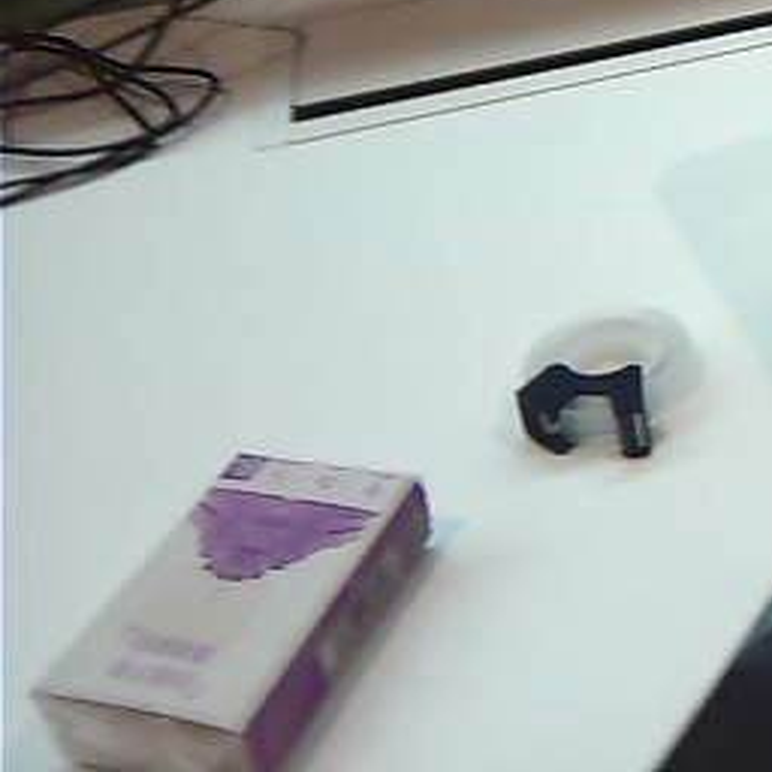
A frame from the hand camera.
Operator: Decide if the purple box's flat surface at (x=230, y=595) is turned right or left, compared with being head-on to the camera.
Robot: left
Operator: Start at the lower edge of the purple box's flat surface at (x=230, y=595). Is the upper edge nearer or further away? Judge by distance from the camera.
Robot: further away
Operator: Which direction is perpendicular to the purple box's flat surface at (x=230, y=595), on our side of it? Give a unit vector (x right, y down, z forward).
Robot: [-0.23, -0.73, -0.65]
